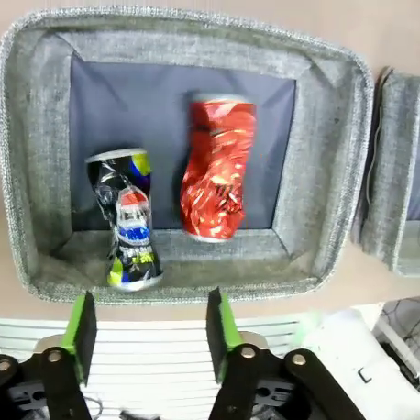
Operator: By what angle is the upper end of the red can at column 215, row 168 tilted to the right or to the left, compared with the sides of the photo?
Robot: 8 deg right
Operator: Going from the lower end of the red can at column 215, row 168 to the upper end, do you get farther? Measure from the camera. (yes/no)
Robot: no
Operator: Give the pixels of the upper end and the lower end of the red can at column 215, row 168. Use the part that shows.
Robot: column 225, row 94 and column 204, row 241
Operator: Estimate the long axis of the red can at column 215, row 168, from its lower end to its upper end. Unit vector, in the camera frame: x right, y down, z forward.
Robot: x=0.16, y=-0.94, z=-0.30
